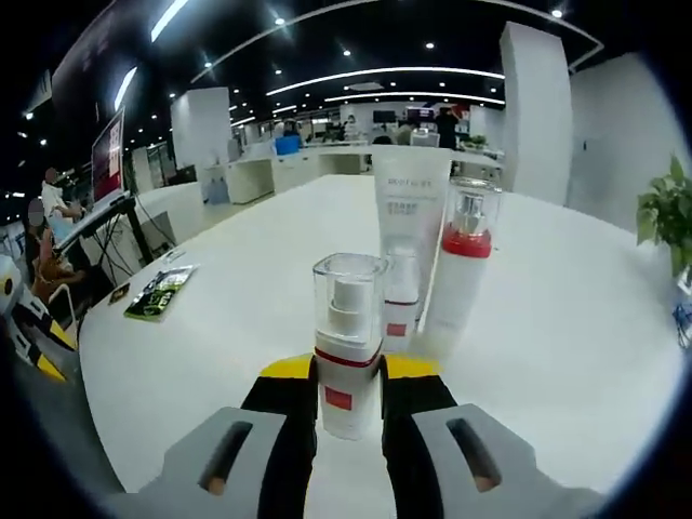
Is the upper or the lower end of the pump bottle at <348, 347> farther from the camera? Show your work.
Ends: upper <352, 253>; lower <343, 439>
Axis, lower to upper (right, down, forward): [0.03, -0.95, -0.30]
Result: Lower.
